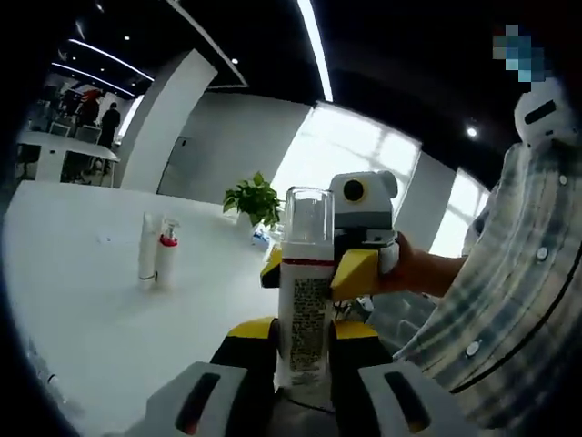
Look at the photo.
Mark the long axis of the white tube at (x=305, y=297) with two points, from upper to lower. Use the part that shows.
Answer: (x=309, y=188) and (x=300, y=403)
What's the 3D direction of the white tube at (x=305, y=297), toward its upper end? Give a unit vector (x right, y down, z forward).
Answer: [0.05, -0.95, 0.31]
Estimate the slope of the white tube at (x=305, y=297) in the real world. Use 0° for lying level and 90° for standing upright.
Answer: 58 degrees
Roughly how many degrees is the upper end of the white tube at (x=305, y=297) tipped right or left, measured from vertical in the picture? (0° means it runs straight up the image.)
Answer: 2 degrees right
